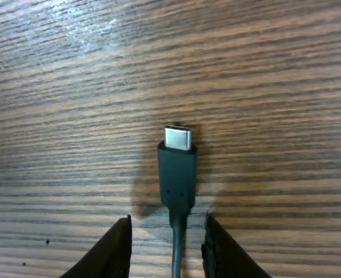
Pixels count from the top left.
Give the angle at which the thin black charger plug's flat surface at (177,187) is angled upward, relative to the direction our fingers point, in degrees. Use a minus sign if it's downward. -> -6
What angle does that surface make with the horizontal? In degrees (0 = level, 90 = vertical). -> 2°
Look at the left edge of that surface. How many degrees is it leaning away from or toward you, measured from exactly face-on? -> Away by 16°
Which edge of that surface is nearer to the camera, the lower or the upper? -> Upper
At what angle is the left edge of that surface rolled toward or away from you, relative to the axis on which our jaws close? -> Away by 13°
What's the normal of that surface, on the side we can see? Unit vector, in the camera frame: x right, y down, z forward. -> (-0.24, 0.49, -0.84)
